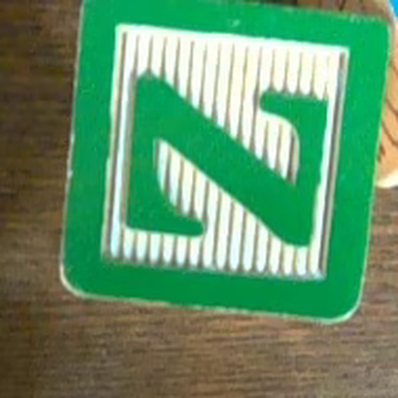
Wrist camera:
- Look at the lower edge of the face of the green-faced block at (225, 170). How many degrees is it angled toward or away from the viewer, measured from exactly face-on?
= 9° toward
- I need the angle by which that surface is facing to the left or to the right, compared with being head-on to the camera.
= 0°
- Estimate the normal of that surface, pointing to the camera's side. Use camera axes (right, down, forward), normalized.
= x=-0.04, y=-0.12, z=-0.99
